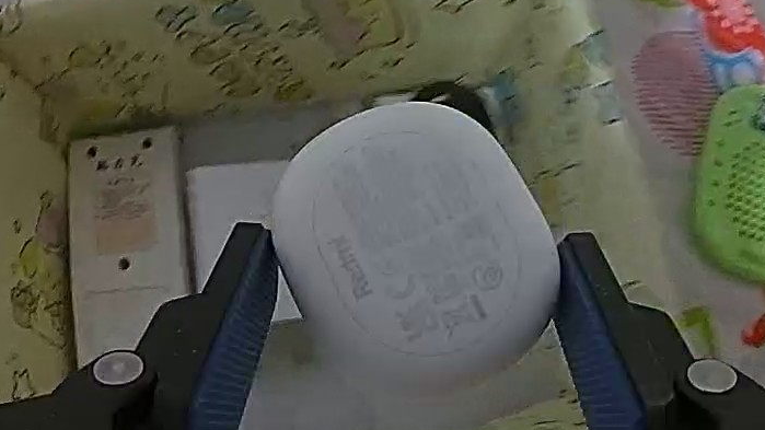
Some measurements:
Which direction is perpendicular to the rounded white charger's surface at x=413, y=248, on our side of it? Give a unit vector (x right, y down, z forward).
(-0.05, -0.21, -0.98)
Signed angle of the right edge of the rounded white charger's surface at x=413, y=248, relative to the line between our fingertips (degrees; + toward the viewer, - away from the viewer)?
2
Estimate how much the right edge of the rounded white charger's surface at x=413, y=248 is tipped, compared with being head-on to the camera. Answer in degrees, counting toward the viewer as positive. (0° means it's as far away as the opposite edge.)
0
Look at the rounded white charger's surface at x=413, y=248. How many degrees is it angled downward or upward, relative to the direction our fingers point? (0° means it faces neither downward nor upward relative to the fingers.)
40° upward.
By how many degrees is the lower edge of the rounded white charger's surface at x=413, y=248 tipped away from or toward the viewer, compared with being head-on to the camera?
9° toward the viewer.
